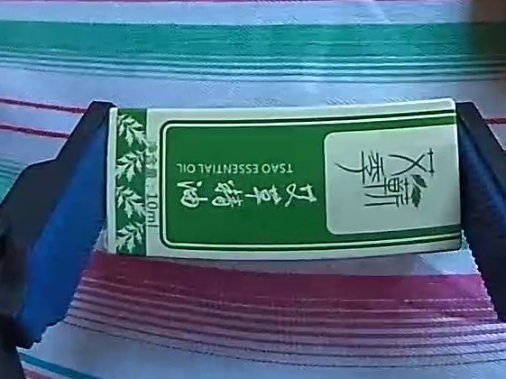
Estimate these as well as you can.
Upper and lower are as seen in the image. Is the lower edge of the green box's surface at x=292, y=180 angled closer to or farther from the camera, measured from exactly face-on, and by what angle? 3 degrees farther from the camera
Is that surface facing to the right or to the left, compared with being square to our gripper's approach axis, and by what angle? 5 degrees to the left
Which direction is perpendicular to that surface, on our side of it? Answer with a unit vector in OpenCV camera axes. [-0.12, 0.06, -0.99]
